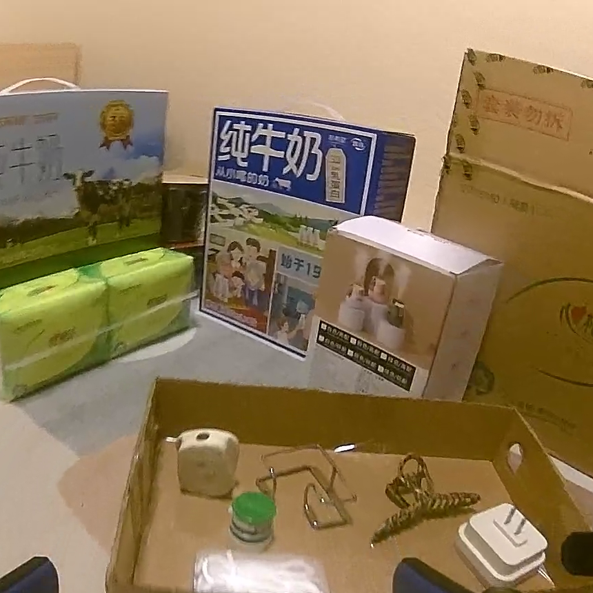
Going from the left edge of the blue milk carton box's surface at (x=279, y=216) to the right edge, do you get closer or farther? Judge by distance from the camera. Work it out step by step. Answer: Normal (right, down, forward): (-0.56, 0.21, -0.80)
Result: closer
